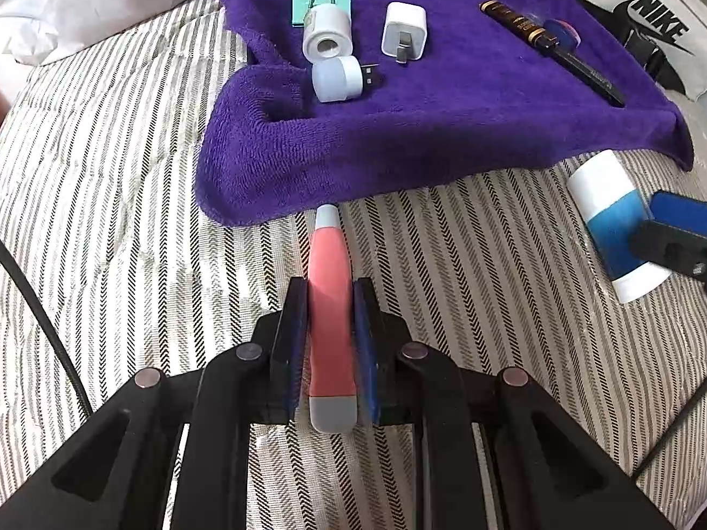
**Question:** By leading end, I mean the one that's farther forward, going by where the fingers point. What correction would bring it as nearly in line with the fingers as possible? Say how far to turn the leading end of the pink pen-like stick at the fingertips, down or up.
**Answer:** Turn it 48° down

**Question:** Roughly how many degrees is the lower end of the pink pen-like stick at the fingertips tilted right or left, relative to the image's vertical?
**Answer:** 3° right

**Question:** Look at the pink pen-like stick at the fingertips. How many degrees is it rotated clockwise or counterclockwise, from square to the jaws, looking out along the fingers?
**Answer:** 4° counterclockwise

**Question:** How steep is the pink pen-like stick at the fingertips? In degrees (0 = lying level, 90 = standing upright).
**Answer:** 1°

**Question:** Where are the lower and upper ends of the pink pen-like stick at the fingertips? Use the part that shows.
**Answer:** (336, 433) and (325, 204)

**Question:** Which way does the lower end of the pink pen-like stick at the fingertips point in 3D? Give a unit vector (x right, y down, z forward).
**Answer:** [0.07, 0.96, -0.27]

